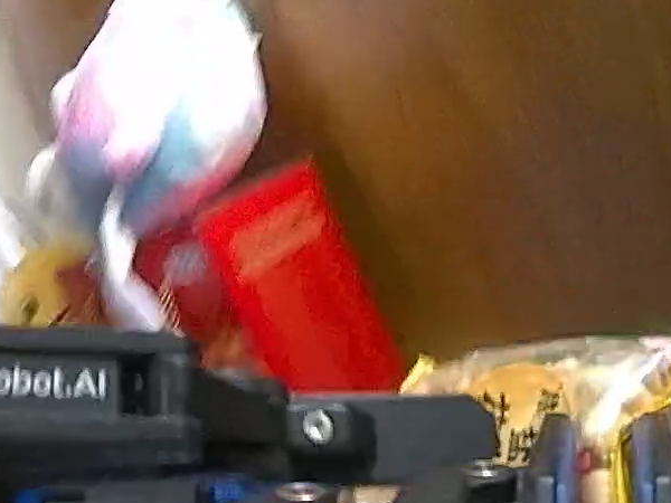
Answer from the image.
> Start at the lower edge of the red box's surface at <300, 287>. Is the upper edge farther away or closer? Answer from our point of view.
farther away
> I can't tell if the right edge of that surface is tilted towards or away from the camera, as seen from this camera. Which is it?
away
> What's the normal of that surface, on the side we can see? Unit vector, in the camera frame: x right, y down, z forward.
(0.66, -0.19, -0.73)
